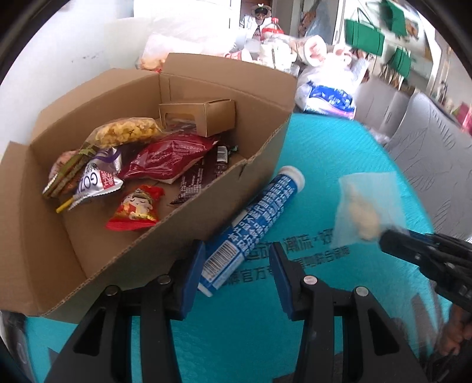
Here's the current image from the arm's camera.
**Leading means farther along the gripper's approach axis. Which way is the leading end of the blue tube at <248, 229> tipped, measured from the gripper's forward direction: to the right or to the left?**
right

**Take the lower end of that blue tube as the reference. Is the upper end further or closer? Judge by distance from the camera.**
further

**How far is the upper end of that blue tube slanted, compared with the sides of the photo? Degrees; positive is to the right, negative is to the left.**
40

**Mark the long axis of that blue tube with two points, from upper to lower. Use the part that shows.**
<296, 168> and <197, 288>

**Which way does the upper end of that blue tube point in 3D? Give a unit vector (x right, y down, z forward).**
x=0.61, y=-0.60, z=0.52

